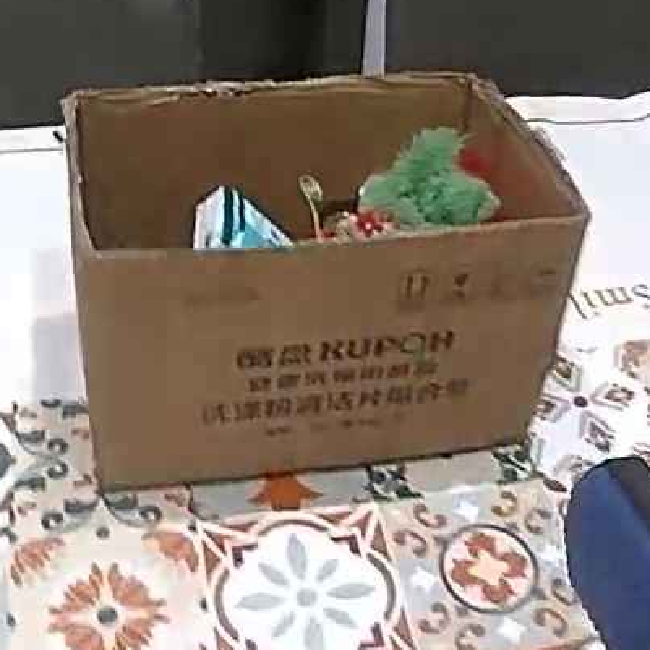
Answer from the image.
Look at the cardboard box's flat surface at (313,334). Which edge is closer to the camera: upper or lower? upper
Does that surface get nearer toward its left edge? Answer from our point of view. yes
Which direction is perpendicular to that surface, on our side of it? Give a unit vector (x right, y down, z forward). [0.22, 0.66, -0.72]
